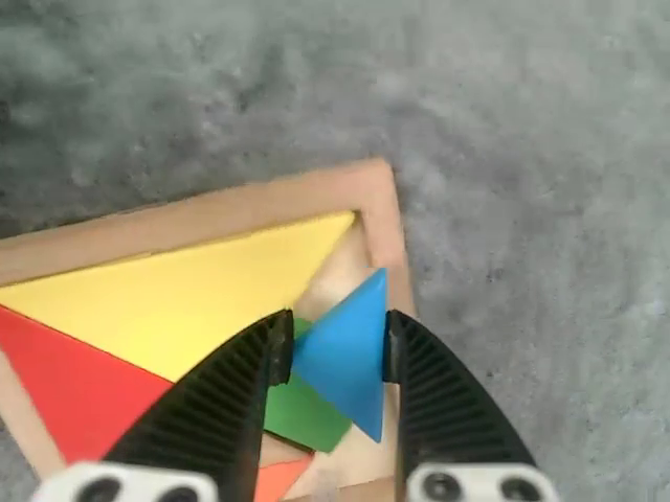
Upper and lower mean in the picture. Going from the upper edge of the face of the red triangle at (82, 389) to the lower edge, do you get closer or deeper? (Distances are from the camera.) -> Deeper
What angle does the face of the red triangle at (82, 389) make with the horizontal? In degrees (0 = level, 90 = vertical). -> 4 deg
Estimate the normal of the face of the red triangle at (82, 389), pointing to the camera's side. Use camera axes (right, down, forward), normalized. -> [0.21, 0.31, -0.93]
